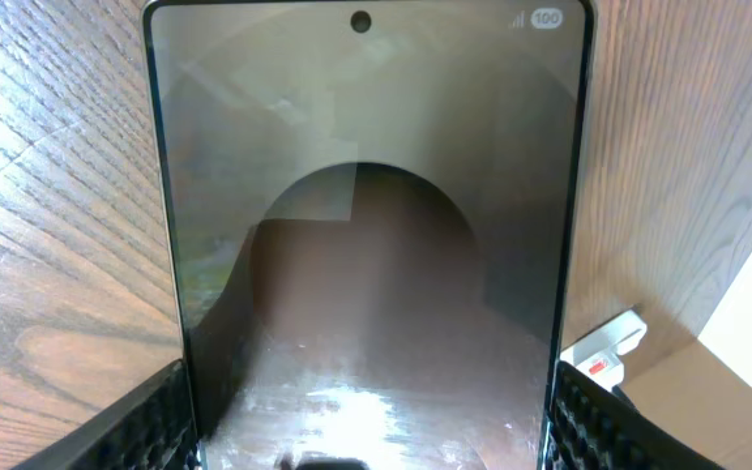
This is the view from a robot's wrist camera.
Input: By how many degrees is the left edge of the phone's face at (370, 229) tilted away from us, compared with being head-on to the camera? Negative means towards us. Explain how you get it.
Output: Normal (right, down, forward): (-0.07, 0.29, -0.96)
Result: 5
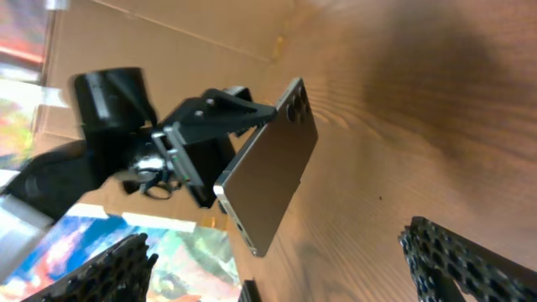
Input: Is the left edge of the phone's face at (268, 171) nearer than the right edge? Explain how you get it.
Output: Normal (right, down, forward): (0.87, 0.00, -0.50)
Result: Yes.
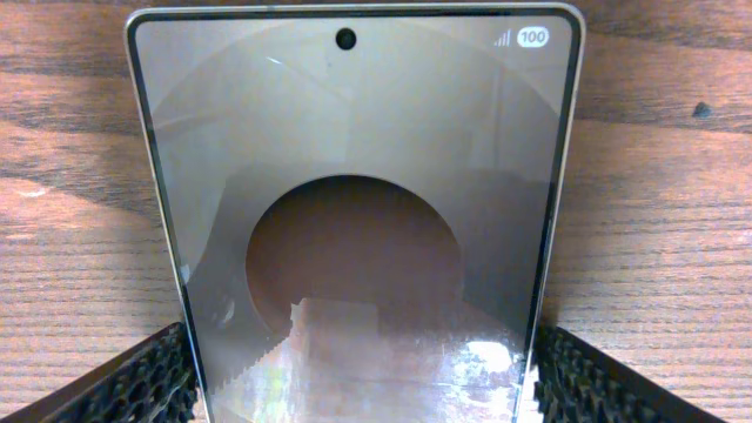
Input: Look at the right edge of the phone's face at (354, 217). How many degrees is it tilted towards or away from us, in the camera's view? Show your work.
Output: Normal (right, down, forward): (-0.02, 0.39, -0.92)
Result: Towards us by 4 deg.
